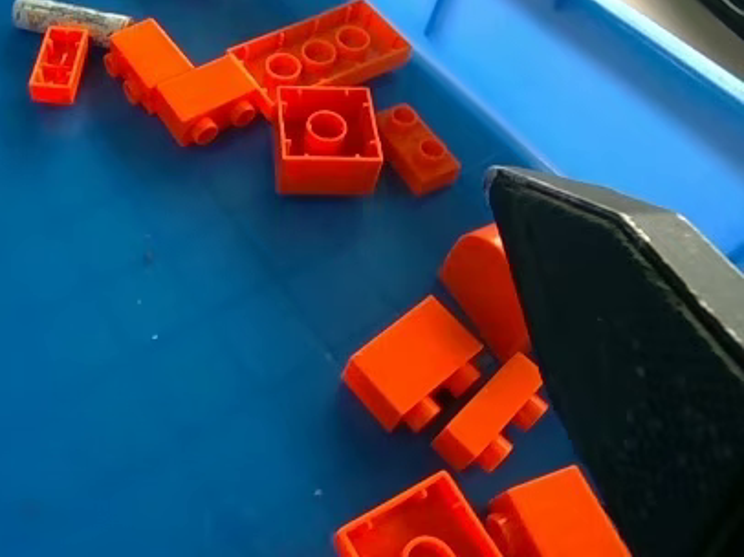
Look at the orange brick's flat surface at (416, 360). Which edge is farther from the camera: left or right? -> Right
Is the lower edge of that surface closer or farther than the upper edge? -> Closer
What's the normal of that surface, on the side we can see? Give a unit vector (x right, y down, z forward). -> x=0.21, y=-0.46, z=-0.86
